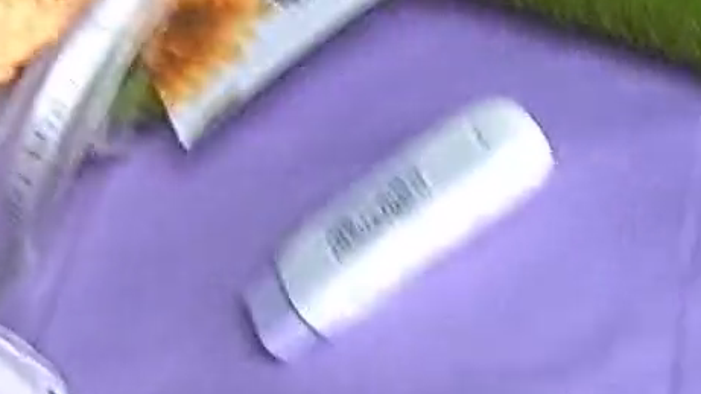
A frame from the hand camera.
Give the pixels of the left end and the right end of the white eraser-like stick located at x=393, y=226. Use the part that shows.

x=257, y=341 and x=535, y=119

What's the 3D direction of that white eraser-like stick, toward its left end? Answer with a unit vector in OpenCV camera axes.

[-0.77, 0.62, 0.12]

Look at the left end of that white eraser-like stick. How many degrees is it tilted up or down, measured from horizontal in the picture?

39 deg down.

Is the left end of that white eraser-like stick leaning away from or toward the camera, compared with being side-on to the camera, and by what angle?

6 deg away from the camera.

